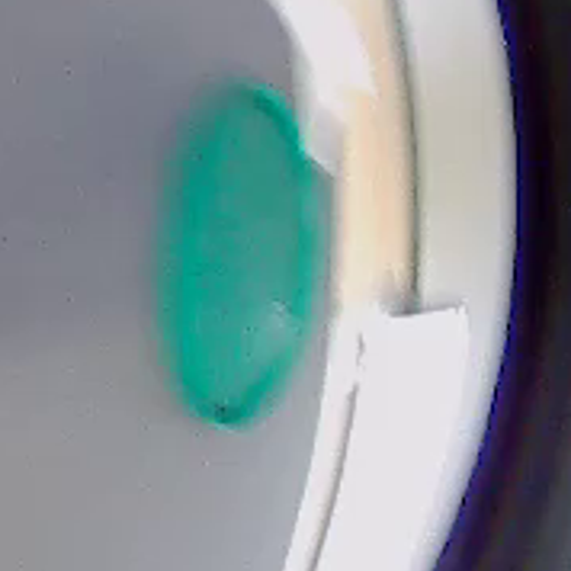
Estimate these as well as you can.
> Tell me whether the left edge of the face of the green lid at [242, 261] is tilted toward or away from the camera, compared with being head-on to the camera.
toward
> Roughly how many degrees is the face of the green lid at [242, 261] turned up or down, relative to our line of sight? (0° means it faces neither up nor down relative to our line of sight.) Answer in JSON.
{"direction": "none", "degrees": 0}
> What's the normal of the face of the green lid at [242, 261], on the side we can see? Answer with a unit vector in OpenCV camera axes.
x=0.84, y=0.02, z=-0.54
